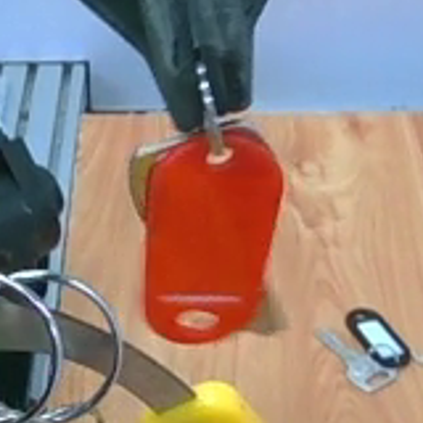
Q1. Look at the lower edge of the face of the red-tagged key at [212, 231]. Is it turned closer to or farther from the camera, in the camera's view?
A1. Farther

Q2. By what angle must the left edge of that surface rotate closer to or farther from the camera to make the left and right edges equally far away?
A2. Turn it 5 deg farther from the camera

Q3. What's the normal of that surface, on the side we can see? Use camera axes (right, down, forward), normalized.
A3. x=0.08, y=0.49, z=-0.87

